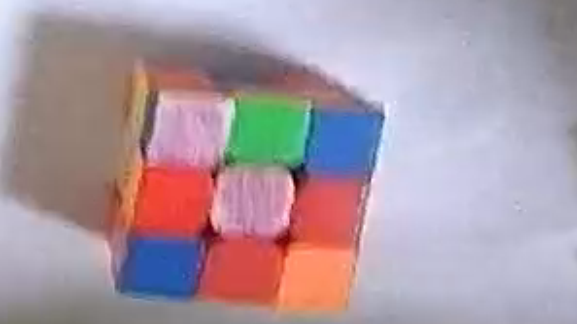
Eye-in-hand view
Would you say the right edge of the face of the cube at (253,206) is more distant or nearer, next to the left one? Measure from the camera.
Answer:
more distant
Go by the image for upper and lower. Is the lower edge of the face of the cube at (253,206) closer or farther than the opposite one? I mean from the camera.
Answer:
farther
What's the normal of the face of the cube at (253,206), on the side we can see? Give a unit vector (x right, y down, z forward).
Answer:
x=0.20, y=0.22, z=-0.96
